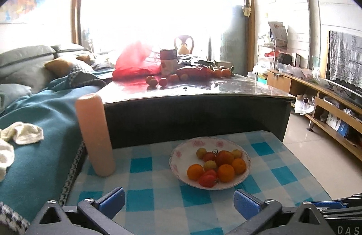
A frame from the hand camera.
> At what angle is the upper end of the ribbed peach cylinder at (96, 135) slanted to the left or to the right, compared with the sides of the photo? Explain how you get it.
Ends: upper (87, 94); lower (107, 176)
Result: To the left by 14°.
